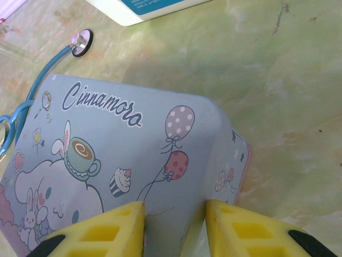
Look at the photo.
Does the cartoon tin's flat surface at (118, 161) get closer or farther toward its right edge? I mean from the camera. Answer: closer
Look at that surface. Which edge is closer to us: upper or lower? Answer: the lower edge
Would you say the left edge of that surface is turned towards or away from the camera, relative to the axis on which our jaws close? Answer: away from the camera
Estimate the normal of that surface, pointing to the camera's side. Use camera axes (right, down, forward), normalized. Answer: [-0.53, -0.24, -0.81]
